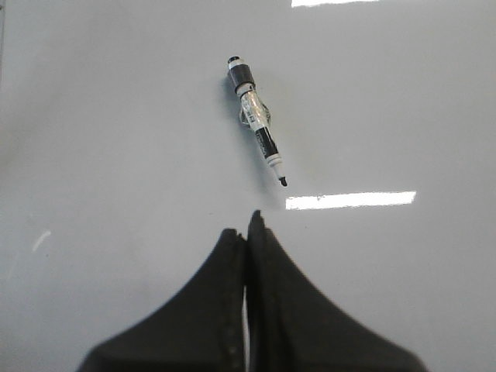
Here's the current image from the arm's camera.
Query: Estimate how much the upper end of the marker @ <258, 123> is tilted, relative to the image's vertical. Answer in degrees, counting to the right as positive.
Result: -22
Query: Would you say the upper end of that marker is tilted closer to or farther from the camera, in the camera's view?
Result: Farther
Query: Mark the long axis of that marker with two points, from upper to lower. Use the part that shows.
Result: <231, 57> and <284, 186>
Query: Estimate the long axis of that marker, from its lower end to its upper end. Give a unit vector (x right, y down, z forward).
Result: (-0.36, -0.92, 0.16)
